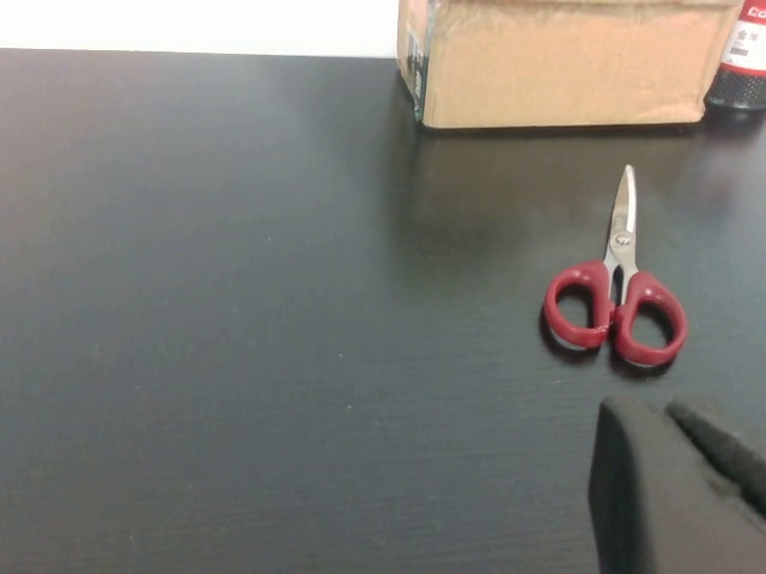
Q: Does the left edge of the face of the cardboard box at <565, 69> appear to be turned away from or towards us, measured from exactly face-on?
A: towards us
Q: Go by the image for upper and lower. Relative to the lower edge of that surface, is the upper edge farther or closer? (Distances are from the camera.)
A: closer
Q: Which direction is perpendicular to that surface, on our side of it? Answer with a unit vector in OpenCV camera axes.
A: x=0.17, y=0.69, z=-0.70
